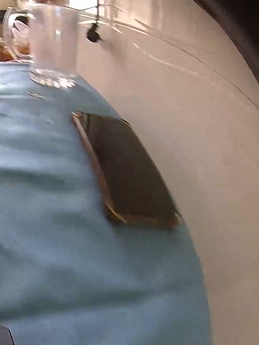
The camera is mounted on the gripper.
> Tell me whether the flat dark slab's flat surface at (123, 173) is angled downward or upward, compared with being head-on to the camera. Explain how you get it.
Normal (right, down, forward): x=0.39, y=-0.73, z=-0.57
Result: up
